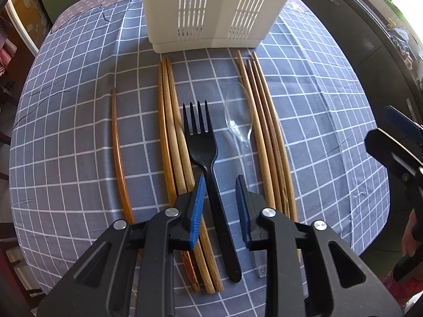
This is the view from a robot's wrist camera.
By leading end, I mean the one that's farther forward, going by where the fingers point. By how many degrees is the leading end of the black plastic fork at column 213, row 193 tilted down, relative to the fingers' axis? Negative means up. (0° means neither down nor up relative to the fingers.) -61
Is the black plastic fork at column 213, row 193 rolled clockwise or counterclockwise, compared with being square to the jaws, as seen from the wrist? Counterclockwise
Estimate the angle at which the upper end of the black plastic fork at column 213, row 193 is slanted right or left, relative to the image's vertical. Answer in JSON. {"direction": "left", "degrees": 14}
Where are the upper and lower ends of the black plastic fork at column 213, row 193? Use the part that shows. column 192, row 101 and column 237, row 282
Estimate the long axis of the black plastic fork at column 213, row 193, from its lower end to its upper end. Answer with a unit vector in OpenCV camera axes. (-0.23, -0.97, 0.13)
